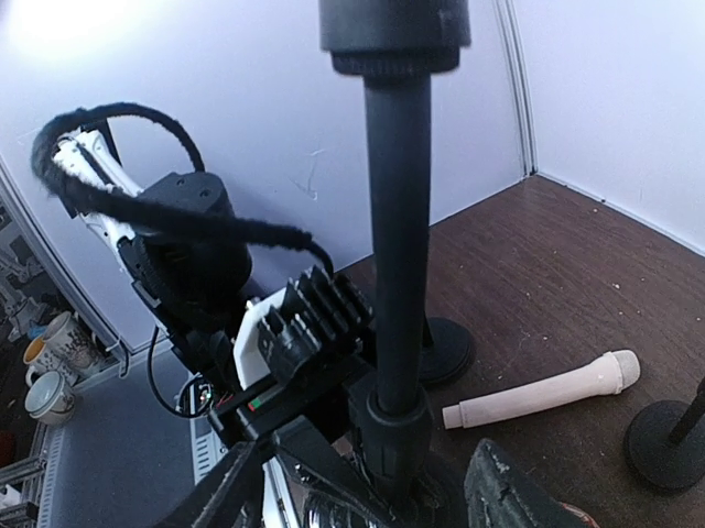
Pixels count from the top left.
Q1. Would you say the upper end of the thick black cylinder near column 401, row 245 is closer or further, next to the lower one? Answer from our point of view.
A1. closer

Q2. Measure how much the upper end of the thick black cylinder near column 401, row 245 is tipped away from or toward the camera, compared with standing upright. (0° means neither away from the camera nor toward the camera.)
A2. 1 degree toward the camera

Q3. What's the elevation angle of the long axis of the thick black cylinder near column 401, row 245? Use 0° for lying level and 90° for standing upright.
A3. 77 degrees

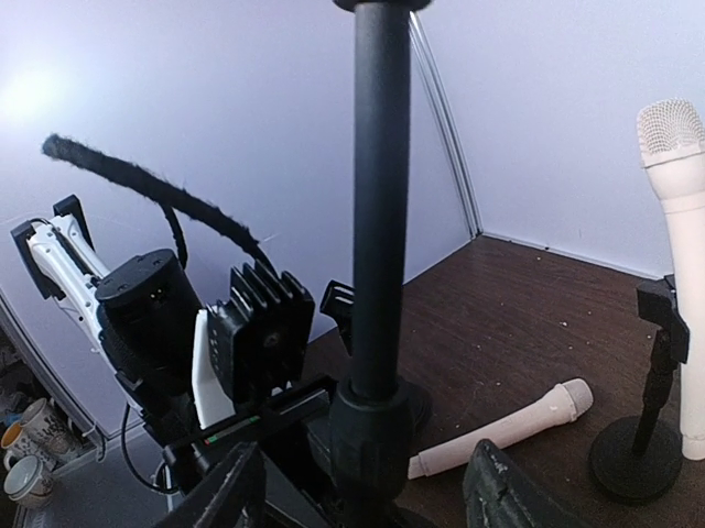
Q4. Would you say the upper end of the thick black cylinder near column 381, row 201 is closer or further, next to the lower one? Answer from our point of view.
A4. closer

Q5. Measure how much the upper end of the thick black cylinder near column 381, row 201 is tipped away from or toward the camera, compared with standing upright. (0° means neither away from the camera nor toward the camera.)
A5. 3 degrees away from the camera

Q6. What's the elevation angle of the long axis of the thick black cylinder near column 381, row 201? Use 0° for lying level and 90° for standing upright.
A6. 69 degrees

